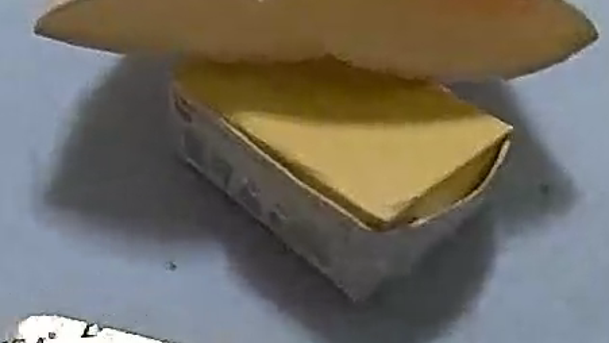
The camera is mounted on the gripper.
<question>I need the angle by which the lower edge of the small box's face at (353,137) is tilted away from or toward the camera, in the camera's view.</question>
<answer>50 degrees toward the camera</answer>
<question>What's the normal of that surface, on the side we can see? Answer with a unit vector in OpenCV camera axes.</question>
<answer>x=0.07, y=-0.73, z=-0.68</answer>
